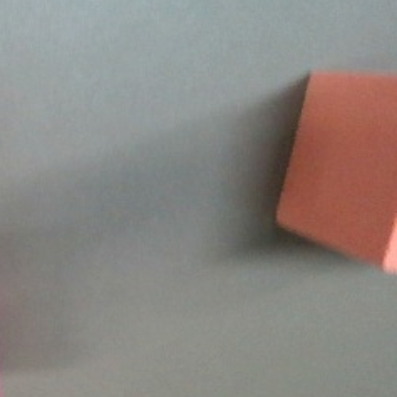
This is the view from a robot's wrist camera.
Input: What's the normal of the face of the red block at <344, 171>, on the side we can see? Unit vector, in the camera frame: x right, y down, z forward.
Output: x=-0.90, y=-0.11, z=-0.42
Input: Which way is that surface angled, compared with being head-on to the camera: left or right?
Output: Left.
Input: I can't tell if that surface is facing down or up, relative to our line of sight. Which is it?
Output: Up.
